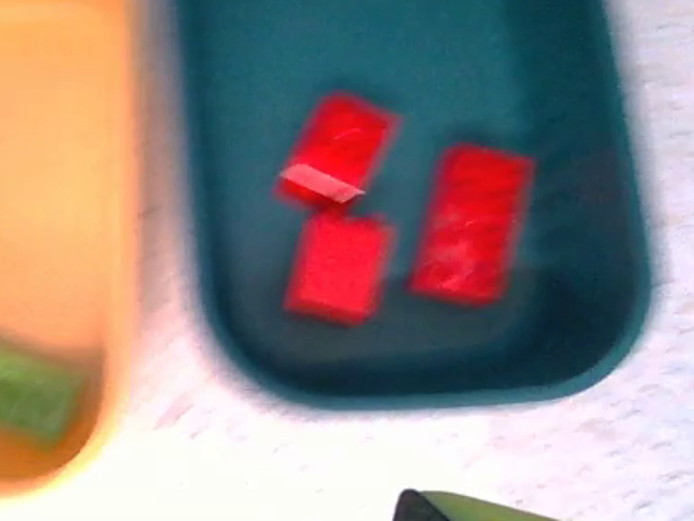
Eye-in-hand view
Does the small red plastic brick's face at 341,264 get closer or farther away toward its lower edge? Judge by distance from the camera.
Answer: closer
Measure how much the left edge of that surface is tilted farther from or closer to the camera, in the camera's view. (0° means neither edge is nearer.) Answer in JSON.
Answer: {"direction": "closer", "degrees": 8}
